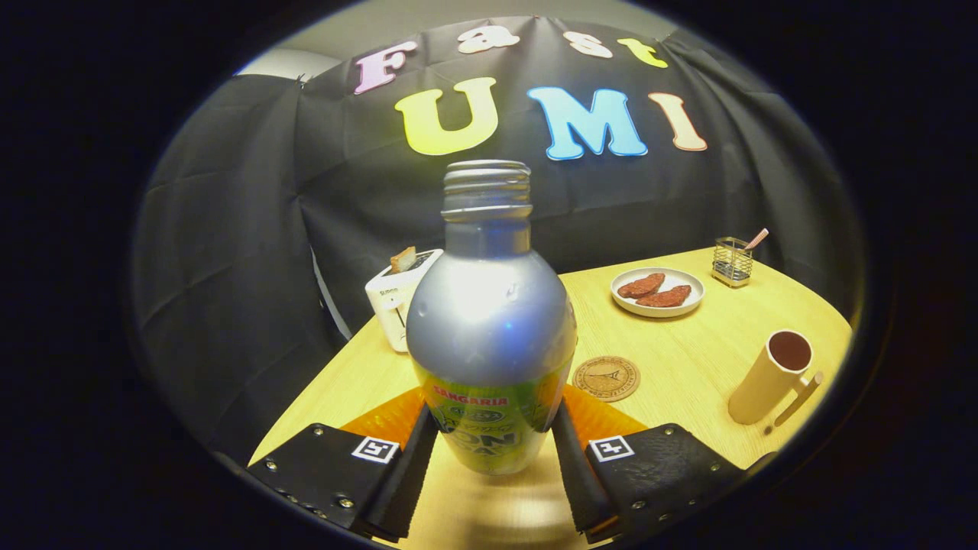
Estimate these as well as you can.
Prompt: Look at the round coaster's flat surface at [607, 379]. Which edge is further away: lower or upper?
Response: The upper edge

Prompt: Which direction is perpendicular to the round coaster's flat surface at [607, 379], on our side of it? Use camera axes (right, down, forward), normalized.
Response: x=-0.25, y=-0.87, z=-0.43

